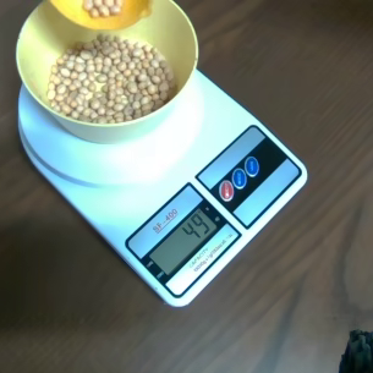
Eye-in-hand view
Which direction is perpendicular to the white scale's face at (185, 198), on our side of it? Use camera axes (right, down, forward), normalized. x=0.16, y=-0.33, z=-0.93
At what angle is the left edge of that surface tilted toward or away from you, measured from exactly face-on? 10° toward
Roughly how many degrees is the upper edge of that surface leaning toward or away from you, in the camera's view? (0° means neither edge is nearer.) 18° away
